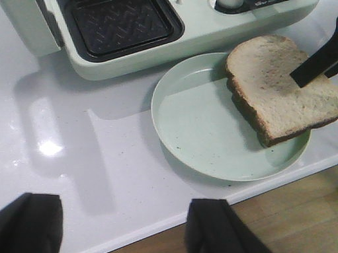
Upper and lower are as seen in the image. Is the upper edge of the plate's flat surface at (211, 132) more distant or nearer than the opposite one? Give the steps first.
Normal (right, down, forward): [0.10, -0.55, -0.83]
Result: more distant

